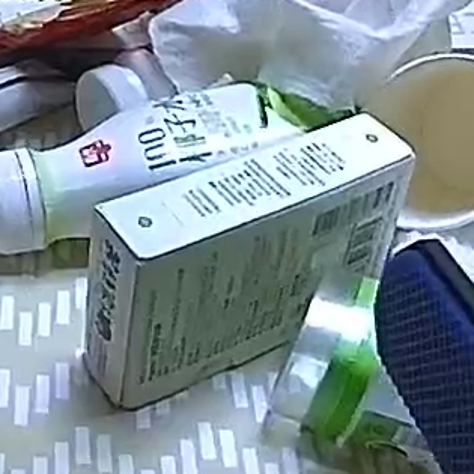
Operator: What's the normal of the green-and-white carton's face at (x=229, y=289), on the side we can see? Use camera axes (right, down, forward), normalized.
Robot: (0.57, 0.58, -0.59)
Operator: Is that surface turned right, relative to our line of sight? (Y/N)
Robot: Y
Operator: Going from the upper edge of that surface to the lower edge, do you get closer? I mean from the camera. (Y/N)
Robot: N
